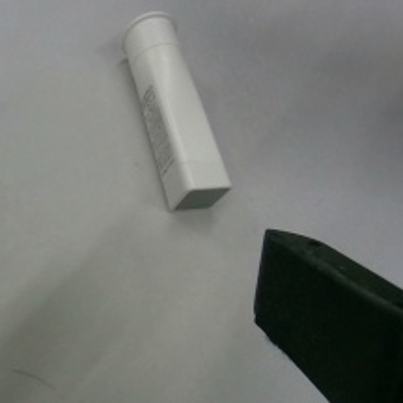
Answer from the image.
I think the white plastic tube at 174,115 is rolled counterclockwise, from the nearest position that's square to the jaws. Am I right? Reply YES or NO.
YES
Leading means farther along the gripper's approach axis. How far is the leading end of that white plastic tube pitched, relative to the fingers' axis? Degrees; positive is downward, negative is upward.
-50
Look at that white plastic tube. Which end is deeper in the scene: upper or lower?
The upper end.
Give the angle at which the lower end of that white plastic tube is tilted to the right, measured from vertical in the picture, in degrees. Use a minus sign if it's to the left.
18
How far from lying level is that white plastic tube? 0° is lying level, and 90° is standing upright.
3°.
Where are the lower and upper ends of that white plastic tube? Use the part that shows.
204,207 and 142,15
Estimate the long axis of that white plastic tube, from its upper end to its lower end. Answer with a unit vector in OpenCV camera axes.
[0.28, 0.89, -0.35]
